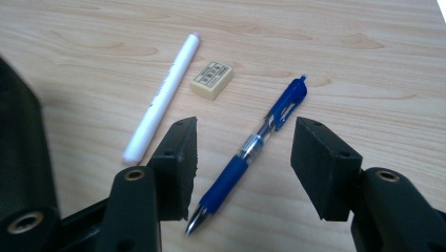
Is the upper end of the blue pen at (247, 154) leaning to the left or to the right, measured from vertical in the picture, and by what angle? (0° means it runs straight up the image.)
38° right.
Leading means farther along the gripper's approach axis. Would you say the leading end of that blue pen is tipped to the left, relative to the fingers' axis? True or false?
False.
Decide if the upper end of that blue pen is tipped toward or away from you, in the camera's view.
Away.
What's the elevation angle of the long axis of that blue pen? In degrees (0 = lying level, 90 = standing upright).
2°.
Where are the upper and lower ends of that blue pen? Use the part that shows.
(306, 78) and (186, 233)
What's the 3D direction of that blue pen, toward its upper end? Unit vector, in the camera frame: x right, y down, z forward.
x=0.61, y=-0.68, z=0.41
